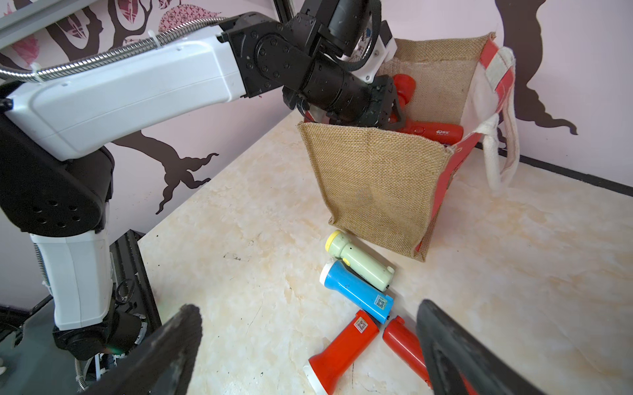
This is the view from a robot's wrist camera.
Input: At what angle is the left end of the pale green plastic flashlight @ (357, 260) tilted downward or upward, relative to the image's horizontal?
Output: Upward by 39°.
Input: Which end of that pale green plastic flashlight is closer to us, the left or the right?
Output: The right end.
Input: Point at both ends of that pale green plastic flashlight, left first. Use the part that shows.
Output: (329, 237) and (388, 285)
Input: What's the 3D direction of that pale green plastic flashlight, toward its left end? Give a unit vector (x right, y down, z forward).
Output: (-0.73, -0.49, 0.48)
